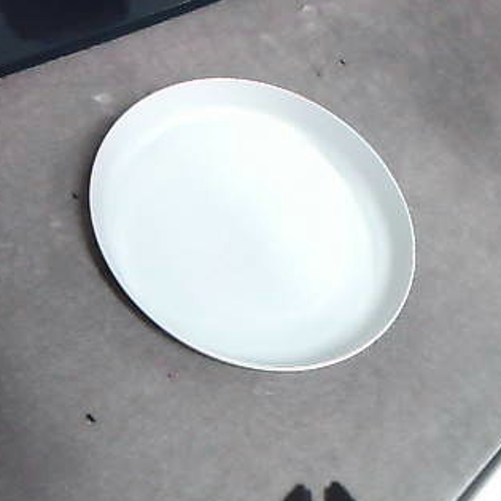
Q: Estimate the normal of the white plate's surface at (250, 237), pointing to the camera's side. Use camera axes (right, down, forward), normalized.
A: [0.28, -0.47, -0.84]
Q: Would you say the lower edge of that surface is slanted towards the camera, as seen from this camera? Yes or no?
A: Yes
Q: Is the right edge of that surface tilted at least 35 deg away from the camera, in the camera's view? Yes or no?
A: No
